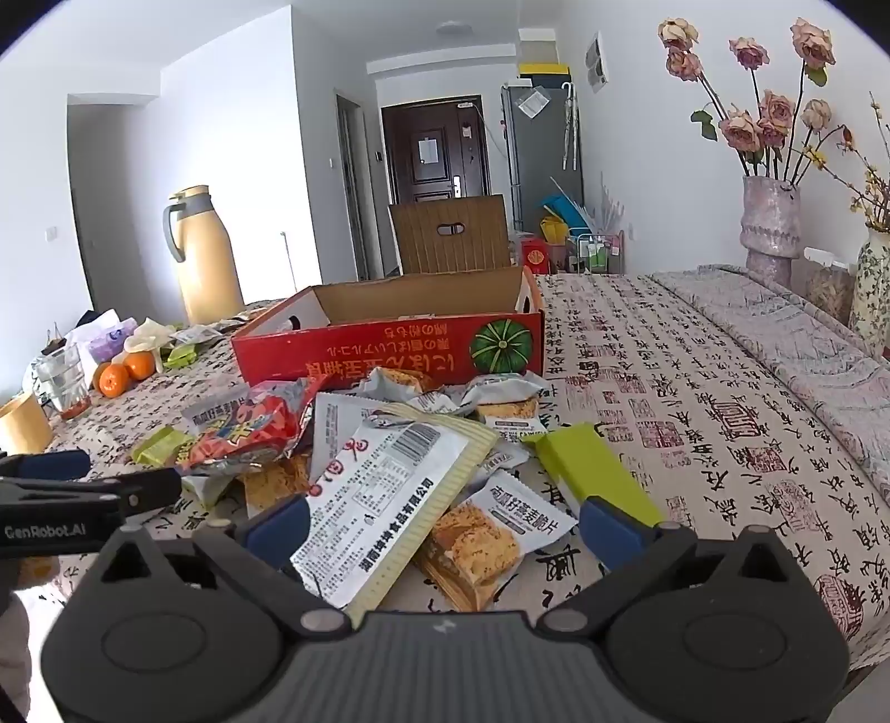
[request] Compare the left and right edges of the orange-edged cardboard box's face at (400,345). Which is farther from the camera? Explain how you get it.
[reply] Normal (right, down, forward): (-0.11, 0.44, -0.89)
Result: The left edge
